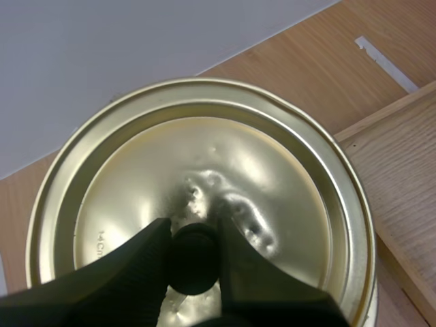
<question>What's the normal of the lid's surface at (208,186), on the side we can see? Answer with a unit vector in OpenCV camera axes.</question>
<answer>x=-0.04, y=-0.08, z=-1.00</answer>
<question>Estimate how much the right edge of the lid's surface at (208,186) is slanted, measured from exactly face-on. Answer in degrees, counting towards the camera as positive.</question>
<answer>5</answer>
